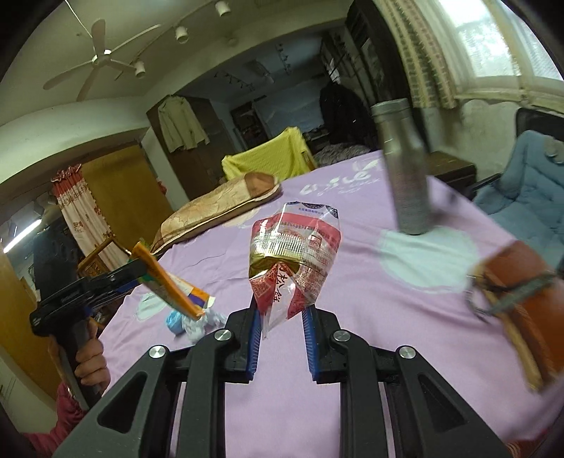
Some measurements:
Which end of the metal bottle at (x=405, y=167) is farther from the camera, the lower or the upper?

the lower end

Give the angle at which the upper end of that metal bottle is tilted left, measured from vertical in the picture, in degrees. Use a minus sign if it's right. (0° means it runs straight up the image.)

11

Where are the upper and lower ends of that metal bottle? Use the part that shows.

(x=388, y=101) and (x=415, y=234)

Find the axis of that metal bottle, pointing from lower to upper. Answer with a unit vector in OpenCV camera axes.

[-0.31, -0.90, -0.30]

